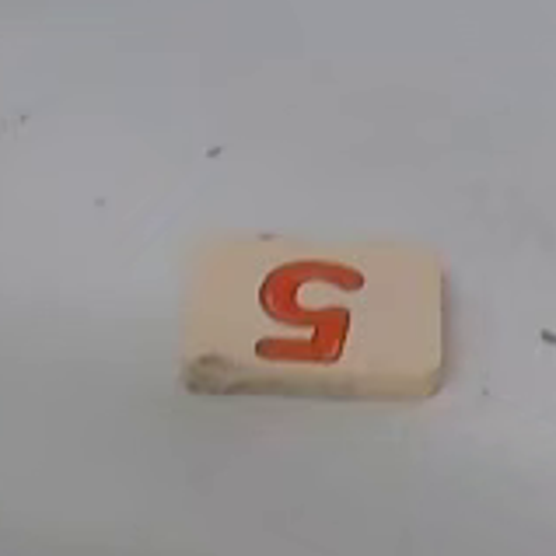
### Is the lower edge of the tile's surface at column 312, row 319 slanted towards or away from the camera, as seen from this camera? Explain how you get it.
Normal (right, down, forward): x=-0.03, y=-0.78, z=-0.62
Result: Towards the camera

